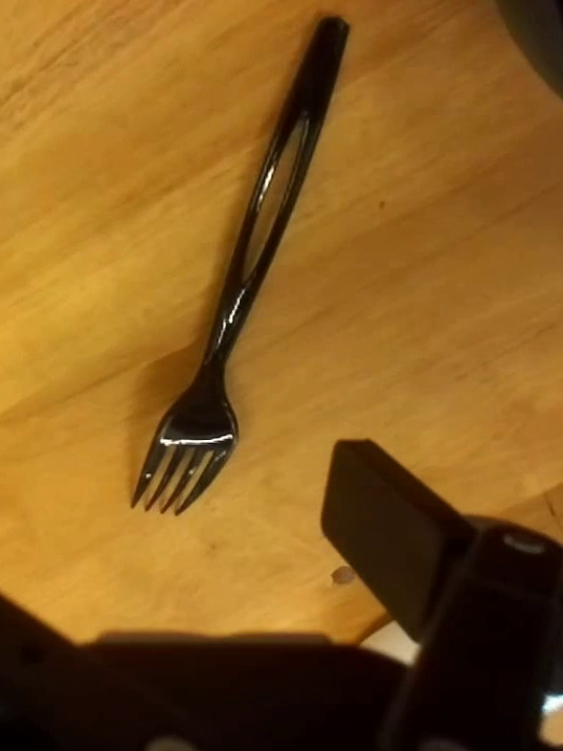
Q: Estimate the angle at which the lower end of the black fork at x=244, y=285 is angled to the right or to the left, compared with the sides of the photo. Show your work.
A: Ends: lower x=166, y=518; upper x=333, y=17
Result: 18° left
